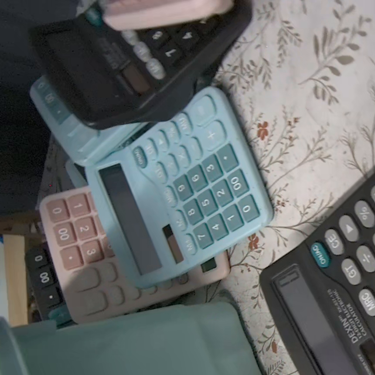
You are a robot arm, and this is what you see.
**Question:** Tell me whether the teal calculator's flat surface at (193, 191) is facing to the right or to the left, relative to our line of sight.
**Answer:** to the left

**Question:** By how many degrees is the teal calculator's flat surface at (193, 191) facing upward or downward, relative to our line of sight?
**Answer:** upward by 6°

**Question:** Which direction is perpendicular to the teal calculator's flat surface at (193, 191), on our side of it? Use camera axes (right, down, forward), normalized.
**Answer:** (-0.73, -0.08, -0.68)

